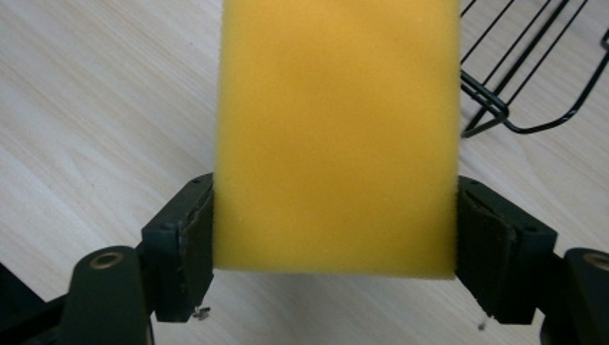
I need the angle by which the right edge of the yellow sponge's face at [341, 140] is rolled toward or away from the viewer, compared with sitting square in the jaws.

1 degree toward the viewer

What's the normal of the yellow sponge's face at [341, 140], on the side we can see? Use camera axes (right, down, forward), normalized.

x=-0.02, y=0.01, z=-1.00

